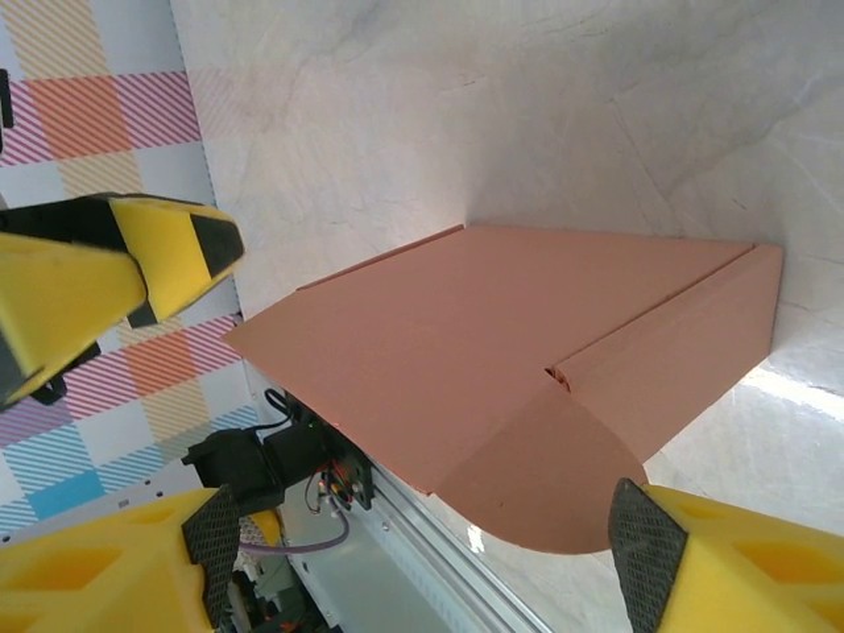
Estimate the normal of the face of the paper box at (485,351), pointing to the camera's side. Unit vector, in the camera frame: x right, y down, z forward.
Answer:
x=-0.23, y=-0.90, z=-0.38
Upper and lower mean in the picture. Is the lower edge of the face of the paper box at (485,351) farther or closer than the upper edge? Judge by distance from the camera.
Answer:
Closer.
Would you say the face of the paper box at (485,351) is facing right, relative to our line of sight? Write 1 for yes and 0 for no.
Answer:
0
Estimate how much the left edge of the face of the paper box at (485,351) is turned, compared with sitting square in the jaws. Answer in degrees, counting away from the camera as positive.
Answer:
12
